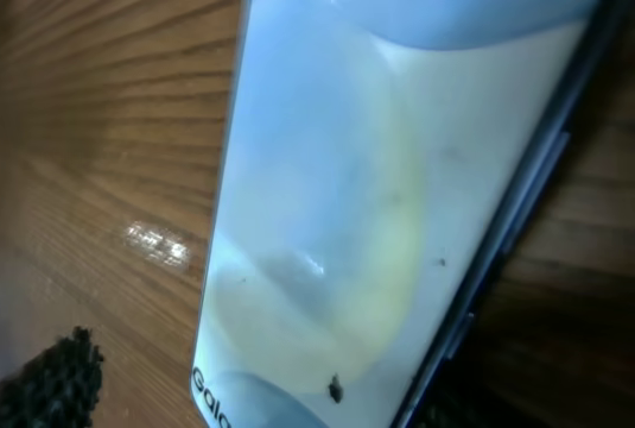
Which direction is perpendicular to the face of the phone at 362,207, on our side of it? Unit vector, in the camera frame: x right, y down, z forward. (-0.52, 0.19, -0.84)
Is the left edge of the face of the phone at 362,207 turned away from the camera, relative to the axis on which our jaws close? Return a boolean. True
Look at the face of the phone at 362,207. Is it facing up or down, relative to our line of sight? Down.
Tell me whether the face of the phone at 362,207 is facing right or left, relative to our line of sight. Left.
